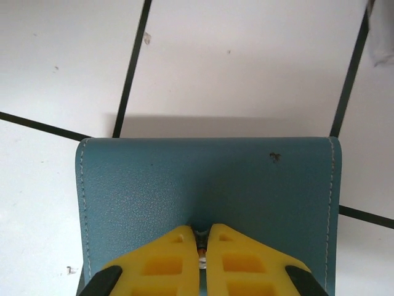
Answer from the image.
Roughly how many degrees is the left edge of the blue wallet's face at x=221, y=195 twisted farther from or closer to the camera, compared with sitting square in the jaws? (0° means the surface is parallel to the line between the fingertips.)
4° farther

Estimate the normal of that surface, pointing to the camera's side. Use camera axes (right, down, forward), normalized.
[-0.09, 0.05, -0.99]

